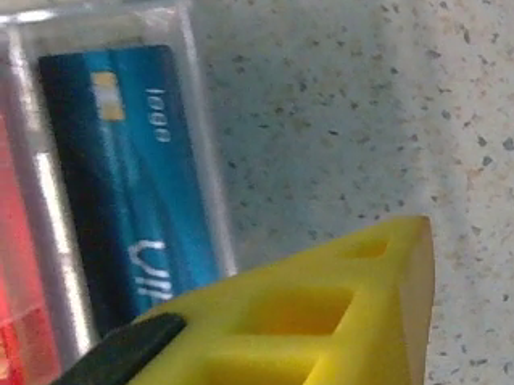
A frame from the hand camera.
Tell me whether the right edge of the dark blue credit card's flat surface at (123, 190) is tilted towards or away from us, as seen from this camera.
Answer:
Towards.
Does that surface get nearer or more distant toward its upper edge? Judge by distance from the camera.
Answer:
Nearer.
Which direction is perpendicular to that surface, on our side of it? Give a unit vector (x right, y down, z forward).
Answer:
[-0.54, 0.34, -0.77]
